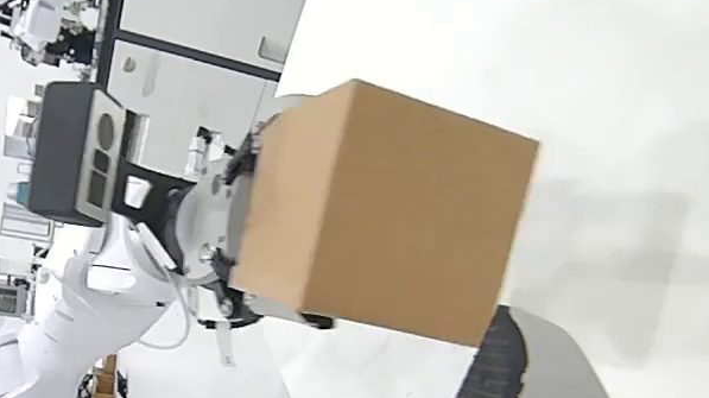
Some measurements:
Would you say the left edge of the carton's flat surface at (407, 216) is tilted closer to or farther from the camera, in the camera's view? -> Closer to the camera.
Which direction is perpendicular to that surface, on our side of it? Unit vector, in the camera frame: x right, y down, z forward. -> (0.29, -0.01, -0.96)
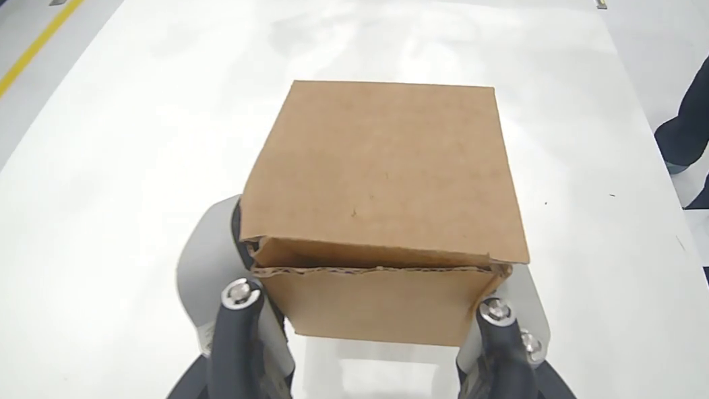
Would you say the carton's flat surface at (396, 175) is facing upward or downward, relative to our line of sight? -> Upward.
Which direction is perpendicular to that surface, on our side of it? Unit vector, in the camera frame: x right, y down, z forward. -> (-0.06, -0.63, -0.78)
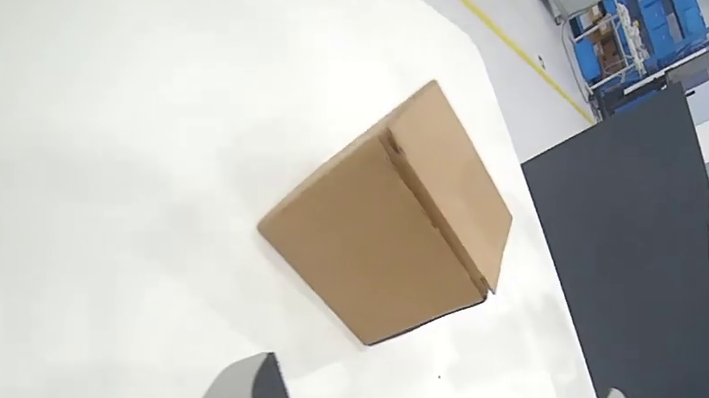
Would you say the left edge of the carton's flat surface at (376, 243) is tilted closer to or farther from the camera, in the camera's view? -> Farther from the camera.
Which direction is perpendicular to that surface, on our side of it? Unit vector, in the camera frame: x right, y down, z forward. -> (-0.37, 0.40, -0.83)
